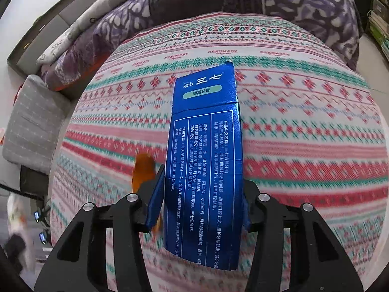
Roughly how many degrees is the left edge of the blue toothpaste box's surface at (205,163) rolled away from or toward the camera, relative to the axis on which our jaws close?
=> away by 26°
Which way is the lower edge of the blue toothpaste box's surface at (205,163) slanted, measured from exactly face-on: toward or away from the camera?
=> toward
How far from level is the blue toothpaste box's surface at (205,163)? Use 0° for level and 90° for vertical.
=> 7°
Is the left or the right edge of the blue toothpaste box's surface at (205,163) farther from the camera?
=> left
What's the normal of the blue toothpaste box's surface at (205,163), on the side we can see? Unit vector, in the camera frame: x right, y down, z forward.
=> (-0.46, -0.24, -0.86)
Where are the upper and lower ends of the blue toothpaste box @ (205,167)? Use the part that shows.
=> (209,61) and (198,270)
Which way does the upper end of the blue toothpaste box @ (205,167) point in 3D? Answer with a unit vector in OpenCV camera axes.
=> (0.06, -0.97, 0.24)
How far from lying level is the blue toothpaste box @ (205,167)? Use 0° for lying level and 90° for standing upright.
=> 1°
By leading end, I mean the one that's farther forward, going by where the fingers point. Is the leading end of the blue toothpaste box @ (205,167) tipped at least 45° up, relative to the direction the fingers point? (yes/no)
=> yes
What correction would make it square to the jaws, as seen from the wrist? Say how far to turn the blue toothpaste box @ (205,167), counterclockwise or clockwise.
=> turn it counterclockwise by 4°
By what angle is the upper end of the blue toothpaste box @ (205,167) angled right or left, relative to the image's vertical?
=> right by 3°
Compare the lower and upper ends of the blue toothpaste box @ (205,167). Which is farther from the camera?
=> upper
